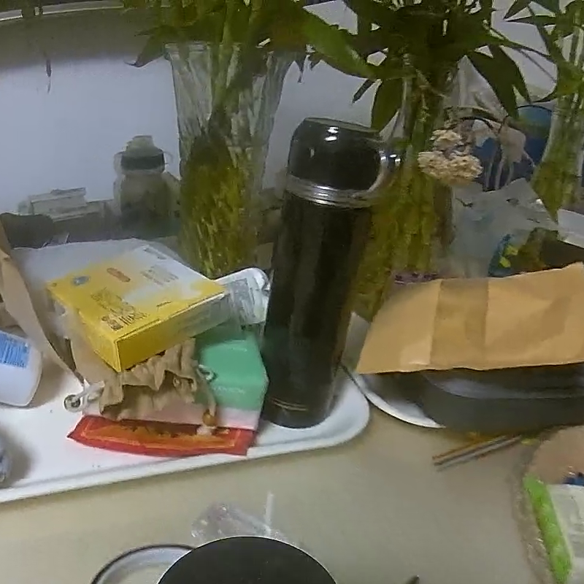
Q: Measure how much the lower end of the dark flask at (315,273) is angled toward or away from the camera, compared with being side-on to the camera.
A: Away from the camera by 25 degrees.
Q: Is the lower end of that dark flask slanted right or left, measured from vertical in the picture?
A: Left.
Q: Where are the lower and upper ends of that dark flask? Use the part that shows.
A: (287,426) and (340,122)
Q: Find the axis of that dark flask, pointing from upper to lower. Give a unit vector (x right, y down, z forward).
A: [-0.14, 0.89, 0.43]
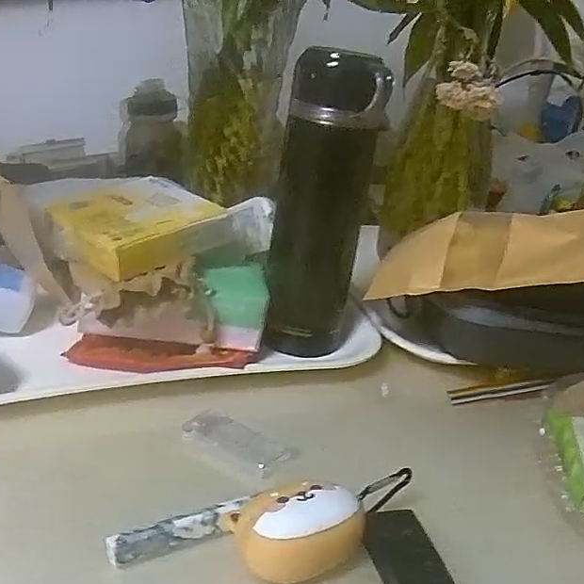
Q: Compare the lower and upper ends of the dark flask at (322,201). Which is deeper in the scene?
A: The lower end.
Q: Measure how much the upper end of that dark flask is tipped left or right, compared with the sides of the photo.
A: Right by 9 degrees.
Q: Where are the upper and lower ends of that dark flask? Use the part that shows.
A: (345,50) and (299,356)
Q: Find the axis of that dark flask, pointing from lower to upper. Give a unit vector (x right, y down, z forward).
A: [0.11, -0.89, -0.44]
